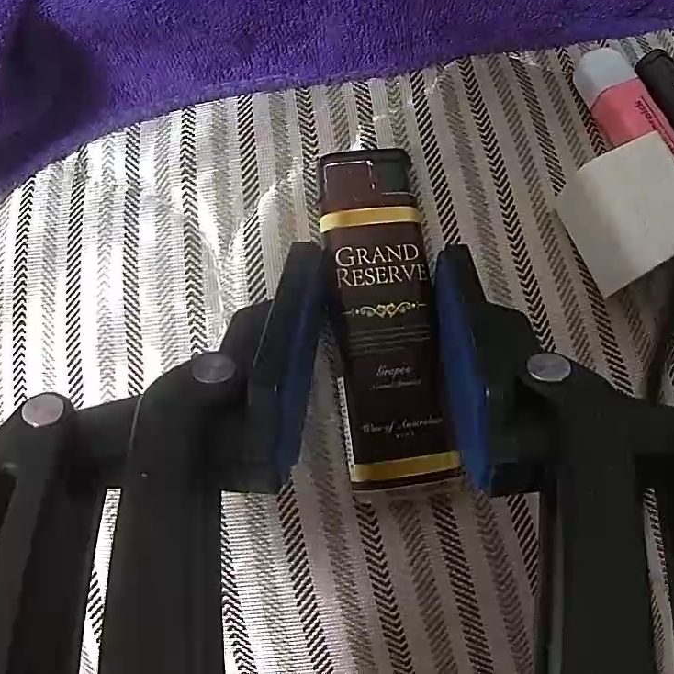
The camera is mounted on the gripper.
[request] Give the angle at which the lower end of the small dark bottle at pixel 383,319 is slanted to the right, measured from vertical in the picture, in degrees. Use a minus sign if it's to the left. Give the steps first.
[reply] Ends: lower 403,487; upper 363,149
Result: 7
